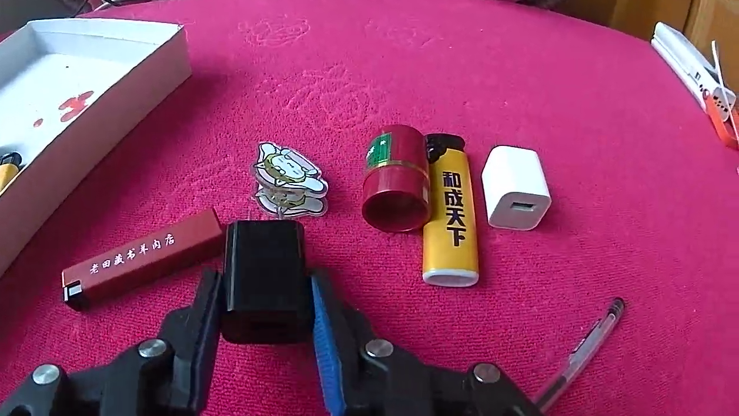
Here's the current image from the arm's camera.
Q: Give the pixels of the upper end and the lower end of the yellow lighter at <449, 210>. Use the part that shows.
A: <445, 133> and <448, 287>
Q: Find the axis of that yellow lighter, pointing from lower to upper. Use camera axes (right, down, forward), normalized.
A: x=0.12, y=-0.80, z=0.58
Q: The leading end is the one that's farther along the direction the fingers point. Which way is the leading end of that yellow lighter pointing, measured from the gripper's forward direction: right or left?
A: Right.
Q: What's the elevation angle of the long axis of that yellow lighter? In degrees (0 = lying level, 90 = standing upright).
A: 1°.
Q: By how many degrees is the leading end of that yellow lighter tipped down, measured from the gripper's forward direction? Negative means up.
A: -38
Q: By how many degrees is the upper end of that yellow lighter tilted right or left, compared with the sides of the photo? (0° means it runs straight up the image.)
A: Left by 1°.
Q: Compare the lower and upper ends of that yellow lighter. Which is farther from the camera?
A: Upper.
